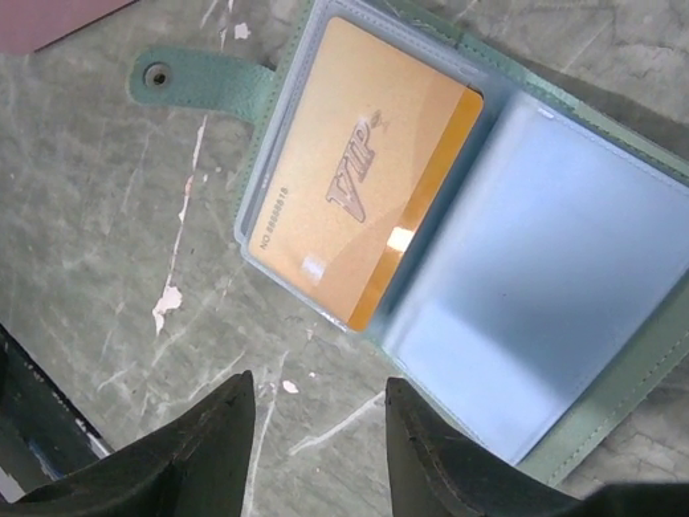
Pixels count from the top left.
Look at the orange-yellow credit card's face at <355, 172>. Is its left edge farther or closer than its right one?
Farther.
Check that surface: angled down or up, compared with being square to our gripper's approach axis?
Up.
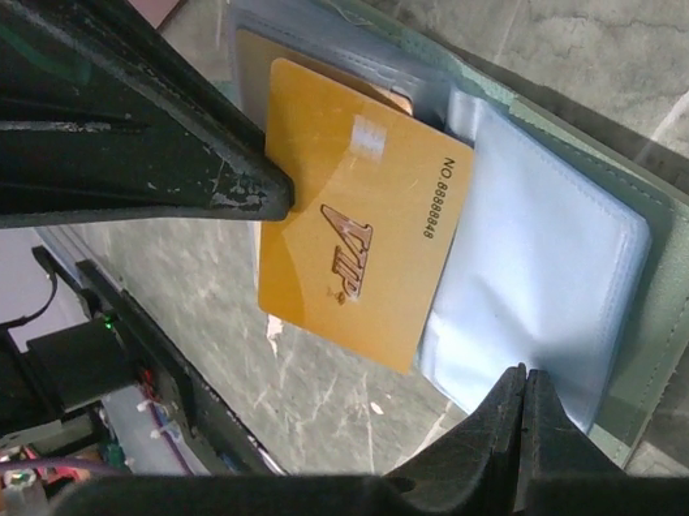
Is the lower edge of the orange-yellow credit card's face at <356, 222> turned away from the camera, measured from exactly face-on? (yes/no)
Yes.
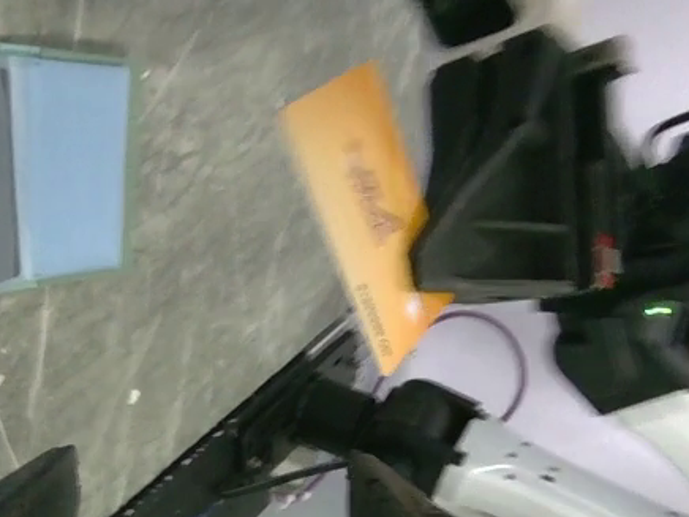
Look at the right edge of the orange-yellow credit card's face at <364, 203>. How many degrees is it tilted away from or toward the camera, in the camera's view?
Away from the camera by 55°.
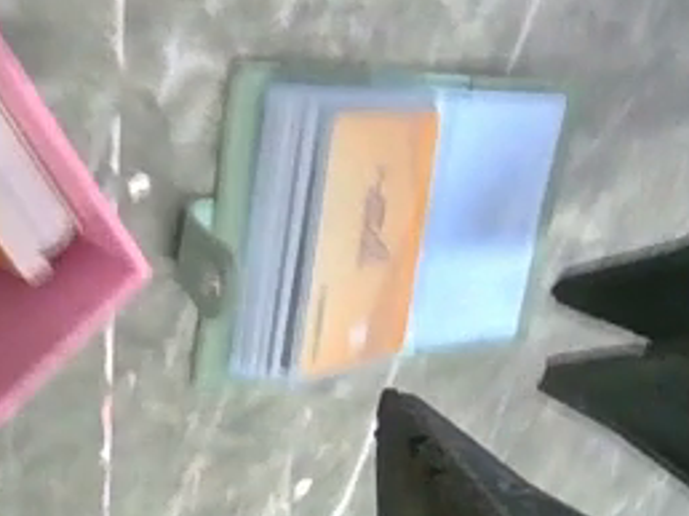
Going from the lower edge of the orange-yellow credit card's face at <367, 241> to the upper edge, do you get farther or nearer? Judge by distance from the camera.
Nearer.
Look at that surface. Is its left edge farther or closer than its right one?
Closer.
